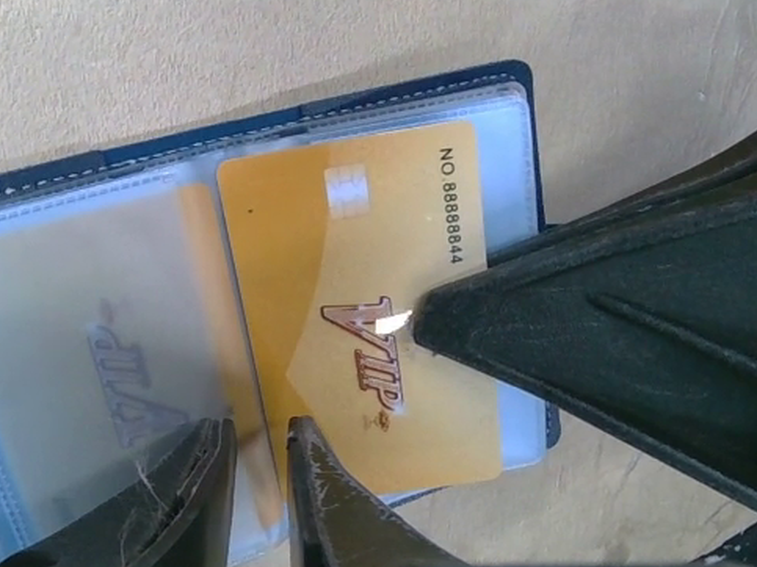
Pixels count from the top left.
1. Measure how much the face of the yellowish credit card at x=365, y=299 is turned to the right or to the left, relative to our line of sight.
8 deg to the right
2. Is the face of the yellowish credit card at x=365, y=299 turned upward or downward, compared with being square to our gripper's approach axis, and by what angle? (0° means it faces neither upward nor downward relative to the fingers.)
32 deg upward
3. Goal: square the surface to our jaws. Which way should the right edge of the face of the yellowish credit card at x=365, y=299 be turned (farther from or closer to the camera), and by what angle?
Turn it 2 deg closer to the camera
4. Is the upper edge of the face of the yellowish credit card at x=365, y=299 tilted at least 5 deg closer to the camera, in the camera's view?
Yes
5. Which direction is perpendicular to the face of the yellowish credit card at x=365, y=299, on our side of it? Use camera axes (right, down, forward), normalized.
[0.16, 0.23, -0.96]
